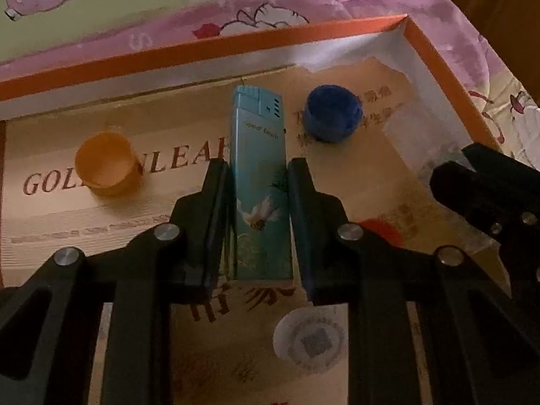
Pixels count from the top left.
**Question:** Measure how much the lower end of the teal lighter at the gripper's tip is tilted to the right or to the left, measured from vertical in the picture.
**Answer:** right by 2 degrees

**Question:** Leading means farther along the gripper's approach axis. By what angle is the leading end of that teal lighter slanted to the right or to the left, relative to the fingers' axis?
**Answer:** left by 2 degrees

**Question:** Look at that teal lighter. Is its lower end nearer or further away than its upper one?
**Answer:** nearer

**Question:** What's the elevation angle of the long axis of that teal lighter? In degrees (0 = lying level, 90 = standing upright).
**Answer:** 0 degrees

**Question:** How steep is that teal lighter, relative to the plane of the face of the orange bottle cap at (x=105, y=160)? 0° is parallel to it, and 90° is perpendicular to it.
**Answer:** 8 degrees

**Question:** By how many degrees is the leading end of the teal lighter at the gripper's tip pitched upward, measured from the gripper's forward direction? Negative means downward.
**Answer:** 36

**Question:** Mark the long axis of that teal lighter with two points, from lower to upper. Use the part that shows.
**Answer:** (x=262, y=287) and (x=257, y=85)

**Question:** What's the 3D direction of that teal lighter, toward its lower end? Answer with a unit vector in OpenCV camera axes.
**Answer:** (0.04, 0.95, -0.32)

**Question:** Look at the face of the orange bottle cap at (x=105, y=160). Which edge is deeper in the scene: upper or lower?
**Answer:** upper

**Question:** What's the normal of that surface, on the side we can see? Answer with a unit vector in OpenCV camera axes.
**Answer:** (0.21, -0.18, -0.96)

